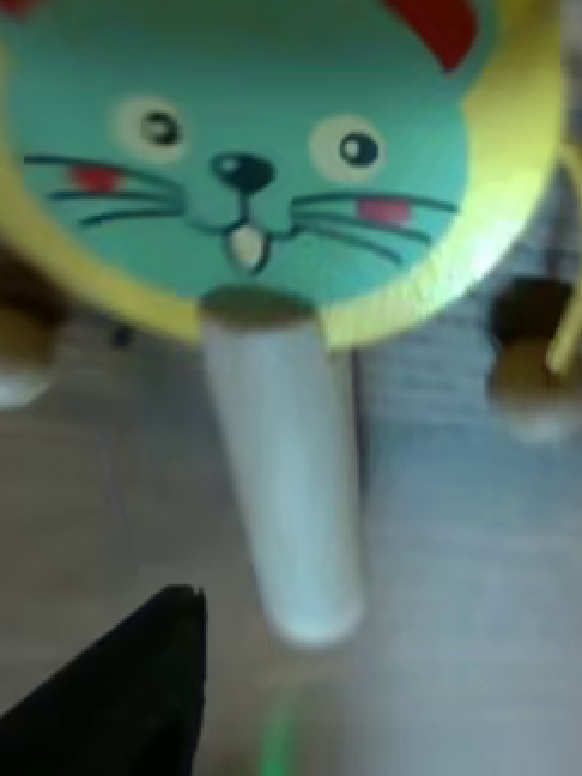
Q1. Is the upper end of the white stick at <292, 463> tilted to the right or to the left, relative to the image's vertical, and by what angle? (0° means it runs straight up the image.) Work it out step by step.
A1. Ends: upper <262, 288>; lower <324, 647>
Result: left by 10 degrees

